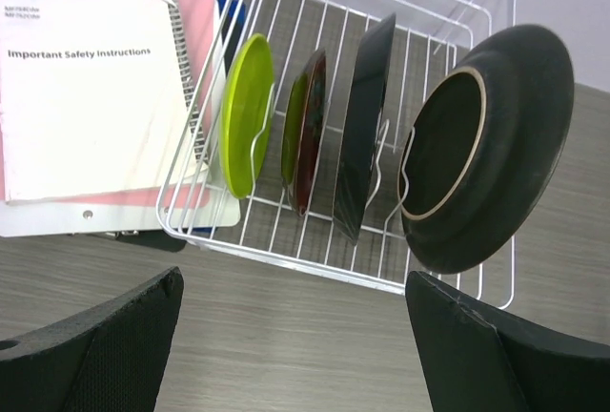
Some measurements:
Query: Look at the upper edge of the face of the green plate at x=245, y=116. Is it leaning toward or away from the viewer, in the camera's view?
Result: Toward.
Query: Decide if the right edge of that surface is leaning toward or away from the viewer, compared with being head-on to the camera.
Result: Away.
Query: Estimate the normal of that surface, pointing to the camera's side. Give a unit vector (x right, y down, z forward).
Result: x=0.97, y=0.20, z=-0.11
